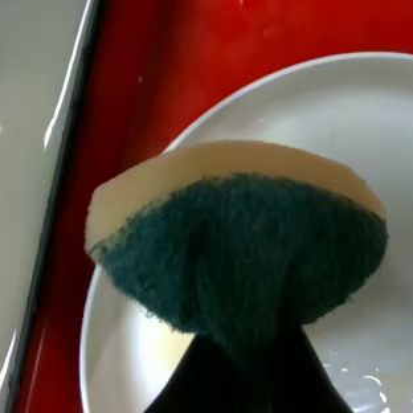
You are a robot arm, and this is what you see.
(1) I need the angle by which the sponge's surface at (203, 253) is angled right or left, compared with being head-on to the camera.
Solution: left by 4°
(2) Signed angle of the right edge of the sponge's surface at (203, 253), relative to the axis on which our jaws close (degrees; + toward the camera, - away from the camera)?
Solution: -2
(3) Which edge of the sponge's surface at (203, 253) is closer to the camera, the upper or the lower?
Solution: the upper edge
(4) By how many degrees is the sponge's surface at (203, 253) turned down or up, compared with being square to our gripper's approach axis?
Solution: up by 20°
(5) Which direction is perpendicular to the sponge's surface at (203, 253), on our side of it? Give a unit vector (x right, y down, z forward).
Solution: x=-0.07, y=0.17, z=-0.98
